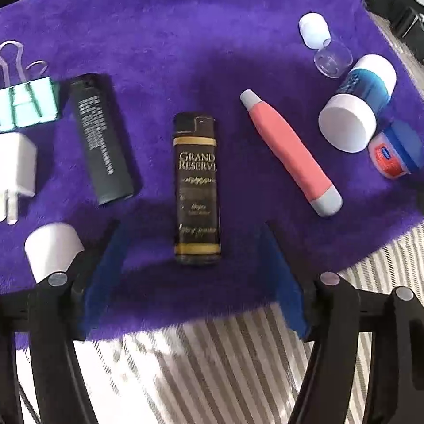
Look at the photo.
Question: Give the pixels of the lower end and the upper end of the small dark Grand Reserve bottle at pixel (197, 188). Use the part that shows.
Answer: (196, 264) and (197, 112)

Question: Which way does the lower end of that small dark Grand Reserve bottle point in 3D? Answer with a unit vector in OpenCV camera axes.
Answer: x=0.01, y=0.99, z=-0.15

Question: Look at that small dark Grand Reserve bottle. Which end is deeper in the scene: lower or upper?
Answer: Upper.

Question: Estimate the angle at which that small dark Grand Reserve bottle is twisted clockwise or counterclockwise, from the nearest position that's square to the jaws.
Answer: 0 degrees.

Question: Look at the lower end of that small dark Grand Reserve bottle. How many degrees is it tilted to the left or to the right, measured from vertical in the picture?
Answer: 0 degrees.

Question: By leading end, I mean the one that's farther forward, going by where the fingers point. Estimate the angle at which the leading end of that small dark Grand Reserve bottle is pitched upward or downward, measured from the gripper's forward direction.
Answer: Up by 55 degrees.

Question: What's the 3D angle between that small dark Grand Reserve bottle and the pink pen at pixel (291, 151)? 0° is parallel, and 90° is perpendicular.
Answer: 33 degrees.

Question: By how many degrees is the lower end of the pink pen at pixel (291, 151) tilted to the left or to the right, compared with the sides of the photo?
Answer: Right by 36 degrees.

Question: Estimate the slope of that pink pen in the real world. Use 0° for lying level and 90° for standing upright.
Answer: 2 degrees.

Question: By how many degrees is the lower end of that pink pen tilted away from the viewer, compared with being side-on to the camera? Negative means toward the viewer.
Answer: -3

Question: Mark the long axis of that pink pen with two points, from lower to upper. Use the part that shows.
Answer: (334, 214) and (244, 90)

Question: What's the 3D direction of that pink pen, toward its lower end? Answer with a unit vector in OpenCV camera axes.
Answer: x=0.55, y=0.83, z=-0.04

